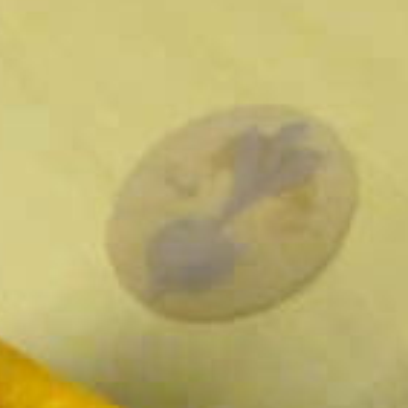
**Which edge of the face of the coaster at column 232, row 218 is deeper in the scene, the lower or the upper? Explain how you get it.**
Normal (right, down, forward): [-0.18, -0.42, -0.89]
Result: upper

